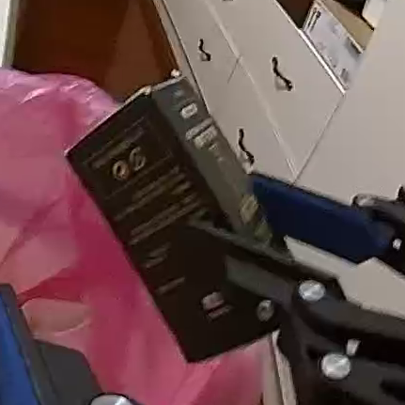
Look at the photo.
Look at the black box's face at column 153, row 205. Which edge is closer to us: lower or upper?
the upper edge

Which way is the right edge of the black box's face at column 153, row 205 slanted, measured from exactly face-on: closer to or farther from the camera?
closer to the camera

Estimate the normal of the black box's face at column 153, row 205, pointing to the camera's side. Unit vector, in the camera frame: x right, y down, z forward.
x=-0.28, y=0.26, z=-0.92

